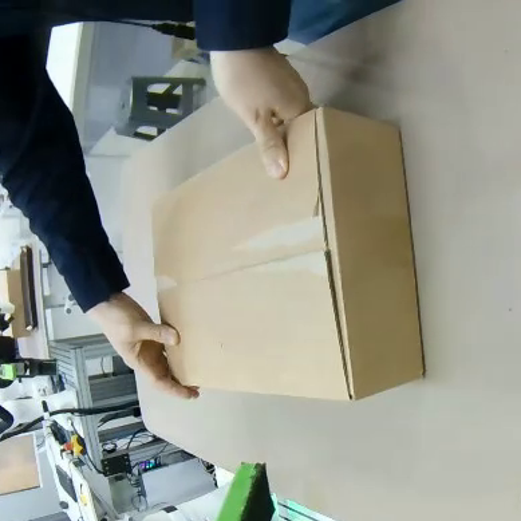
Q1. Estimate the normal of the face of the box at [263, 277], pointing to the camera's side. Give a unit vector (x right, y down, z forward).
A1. x=-0.81, y=0.05, z=-0.58

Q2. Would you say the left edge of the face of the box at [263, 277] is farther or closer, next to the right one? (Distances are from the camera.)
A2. Farther

